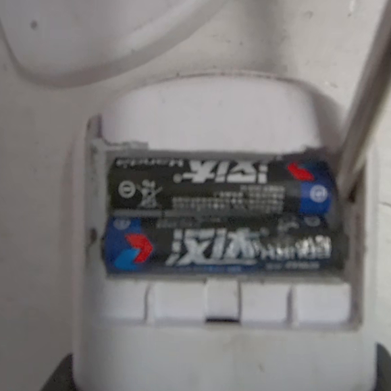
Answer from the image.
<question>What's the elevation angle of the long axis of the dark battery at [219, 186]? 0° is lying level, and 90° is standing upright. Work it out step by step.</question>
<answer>Ends: right [334, 186]; left [108, 186]
Axis, left to right (right, down, forward): x=1.00, y=0.00, z=-0.03
Up: x=-0.07, y=0.21, z=-0.98
Result: 2 deg</answer>
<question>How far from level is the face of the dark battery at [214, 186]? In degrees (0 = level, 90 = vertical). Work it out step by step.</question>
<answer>Normal (right, down, forward): x=-0.03, y=0.02, z=-1.00
Up: x=-0.07, y=0.21, z=-0.98
Result: 11 deg</answer>
